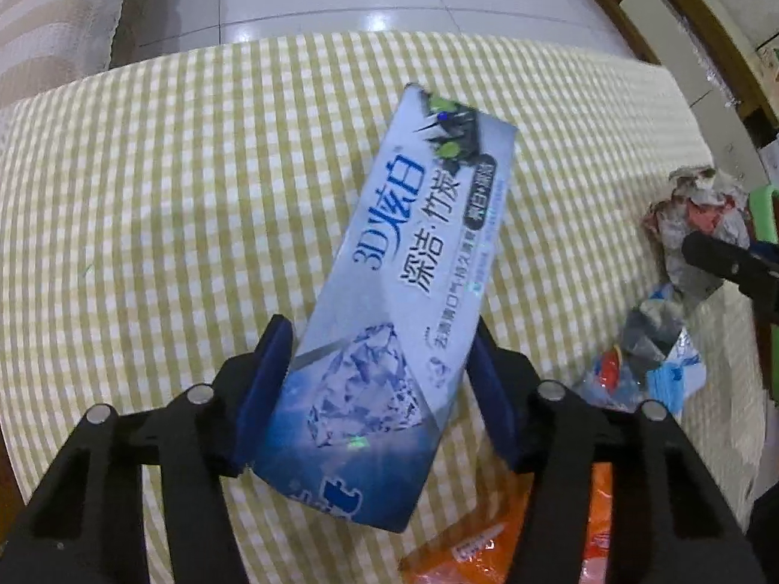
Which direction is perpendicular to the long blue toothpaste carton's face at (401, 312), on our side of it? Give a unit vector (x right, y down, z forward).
x=0.14, y=-0.20, z=-0.97
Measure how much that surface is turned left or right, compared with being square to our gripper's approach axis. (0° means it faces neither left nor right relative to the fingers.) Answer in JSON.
{"direction": "right", "degrees": 7}
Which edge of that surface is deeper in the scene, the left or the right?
Right
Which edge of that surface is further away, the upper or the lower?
Upper
